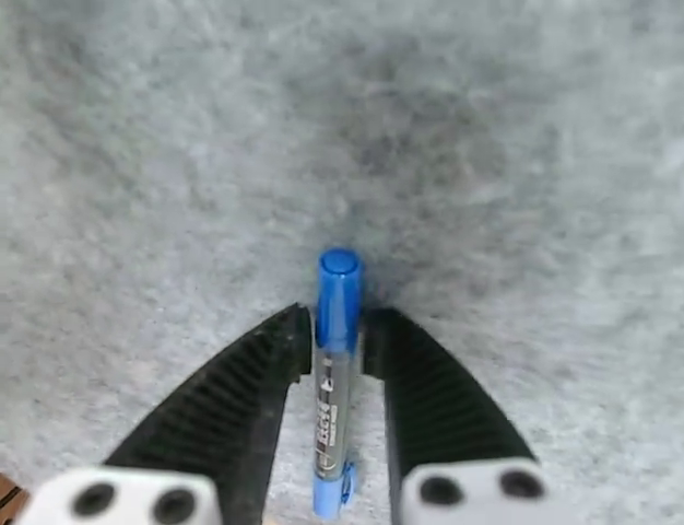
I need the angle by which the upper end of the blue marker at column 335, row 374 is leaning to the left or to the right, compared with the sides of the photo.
Right by 3 degrees.

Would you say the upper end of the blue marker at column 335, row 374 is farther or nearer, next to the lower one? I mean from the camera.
Nearer.

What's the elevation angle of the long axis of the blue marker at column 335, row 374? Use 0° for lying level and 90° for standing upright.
4 degrees.

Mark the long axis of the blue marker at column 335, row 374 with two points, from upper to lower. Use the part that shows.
column 341, row 248 and column 327, row 519

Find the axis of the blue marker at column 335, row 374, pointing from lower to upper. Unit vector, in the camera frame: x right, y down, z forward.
(0.04, -0.76, -0.65)

